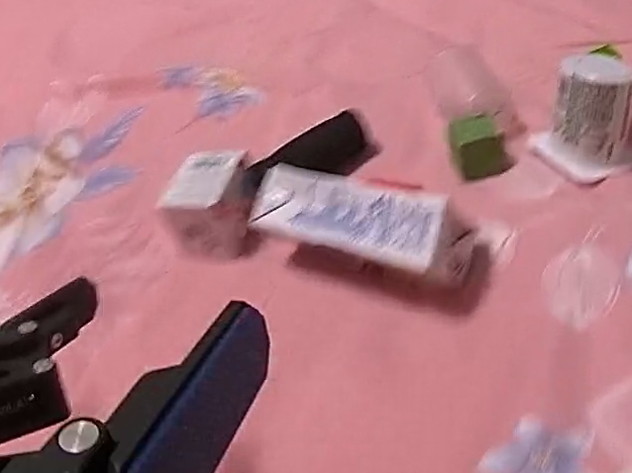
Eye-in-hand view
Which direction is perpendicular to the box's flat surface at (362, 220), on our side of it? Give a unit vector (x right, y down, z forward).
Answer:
[-0.49, -0.43, -0.76]
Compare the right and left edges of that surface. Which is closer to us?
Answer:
the right edge
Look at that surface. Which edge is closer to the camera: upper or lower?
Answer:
the lower edge
